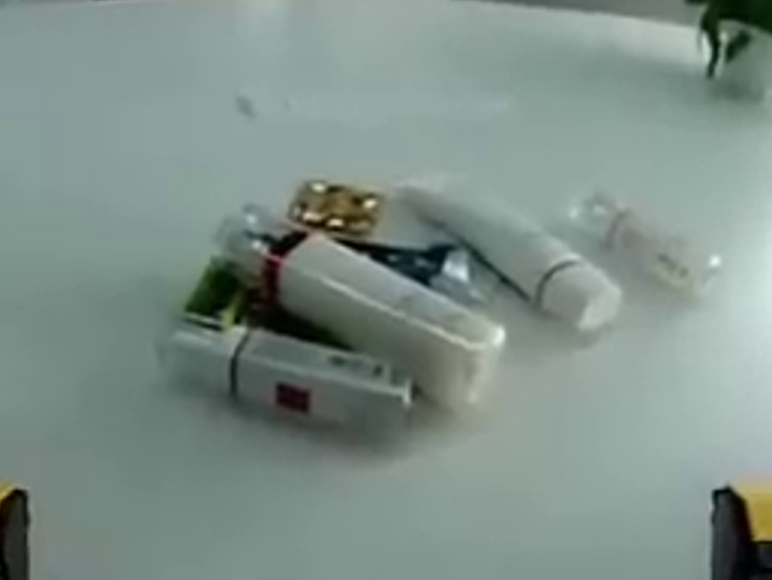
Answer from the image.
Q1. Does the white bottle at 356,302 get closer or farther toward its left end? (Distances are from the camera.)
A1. Farther

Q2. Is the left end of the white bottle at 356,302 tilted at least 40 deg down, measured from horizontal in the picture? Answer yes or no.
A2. No

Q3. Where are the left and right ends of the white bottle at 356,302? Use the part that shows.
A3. 221,227 and 493,373

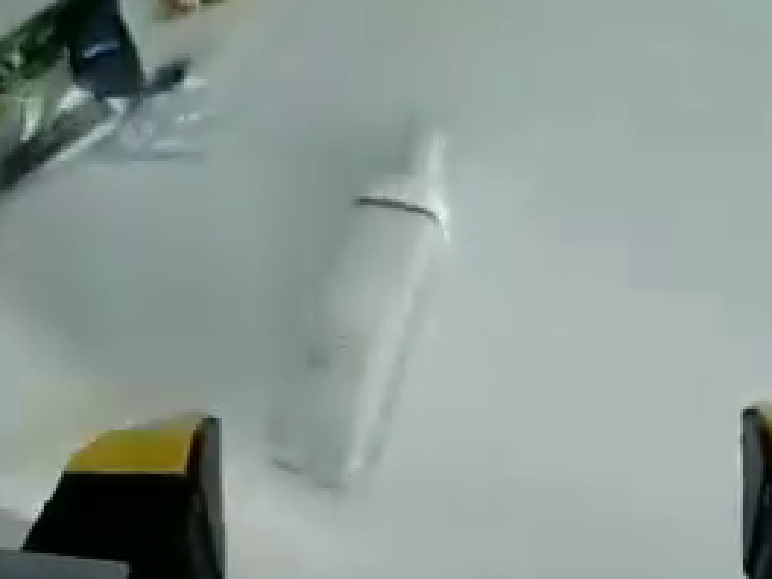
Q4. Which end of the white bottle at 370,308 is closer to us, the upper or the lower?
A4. The lower end

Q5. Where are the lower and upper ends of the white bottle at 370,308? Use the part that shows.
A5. 315,482 and 429,133

